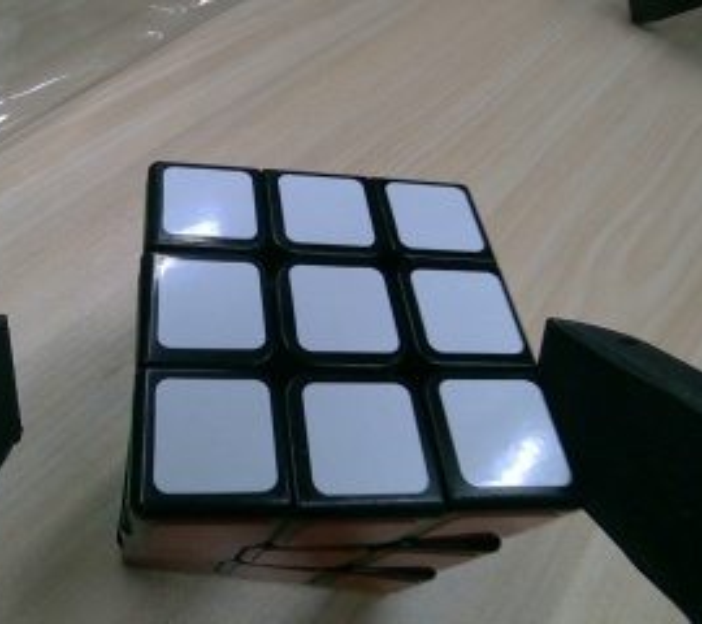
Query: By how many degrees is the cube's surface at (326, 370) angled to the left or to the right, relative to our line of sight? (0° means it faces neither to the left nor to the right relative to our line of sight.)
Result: 16° to the right.
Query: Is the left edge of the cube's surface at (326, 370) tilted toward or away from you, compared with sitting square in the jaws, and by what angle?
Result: 5° toward me.
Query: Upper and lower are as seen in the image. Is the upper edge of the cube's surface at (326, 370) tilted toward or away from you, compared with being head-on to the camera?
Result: Away from me.
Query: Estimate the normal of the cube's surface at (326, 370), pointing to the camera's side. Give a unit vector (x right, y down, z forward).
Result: [0.28, -0.52, -0.81]
